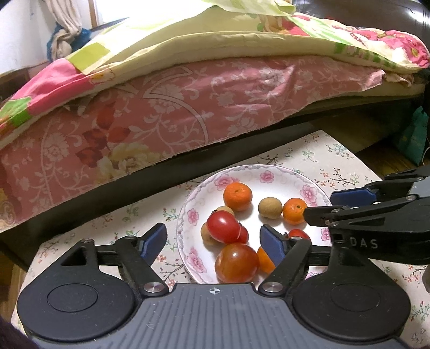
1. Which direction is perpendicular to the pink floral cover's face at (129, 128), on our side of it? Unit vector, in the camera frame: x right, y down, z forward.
[0.33, 0.31, -0.89]
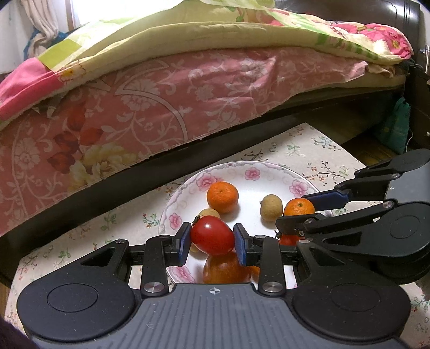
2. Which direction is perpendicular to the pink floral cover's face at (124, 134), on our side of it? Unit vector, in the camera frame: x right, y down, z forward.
[0.43, 0.28, -0.86]
